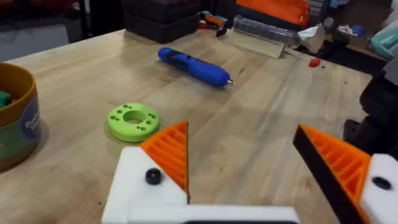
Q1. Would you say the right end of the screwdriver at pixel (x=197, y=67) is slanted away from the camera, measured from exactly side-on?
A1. no

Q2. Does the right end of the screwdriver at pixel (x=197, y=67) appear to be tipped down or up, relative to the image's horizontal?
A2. down

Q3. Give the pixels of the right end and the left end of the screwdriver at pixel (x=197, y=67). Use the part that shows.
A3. (x=234, y=84) and (x=158, y=51)

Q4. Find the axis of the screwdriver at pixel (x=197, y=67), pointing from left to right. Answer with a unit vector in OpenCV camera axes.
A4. (0.81, 0.43, -0.39)

